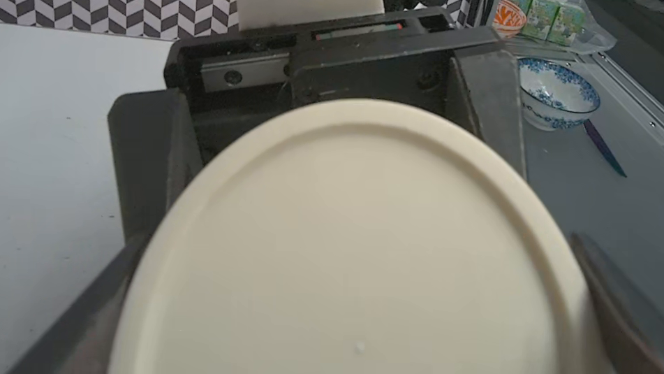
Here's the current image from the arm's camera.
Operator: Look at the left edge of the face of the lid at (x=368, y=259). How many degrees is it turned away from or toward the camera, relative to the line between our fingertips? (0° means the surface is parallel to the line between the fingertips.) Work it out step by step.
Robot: Normal (right, down, forward): (0.06, -0.18, -0.98)
Line between the fingertips: (1.00, 0.00, 0.00)
Result: toward by 3 degrees
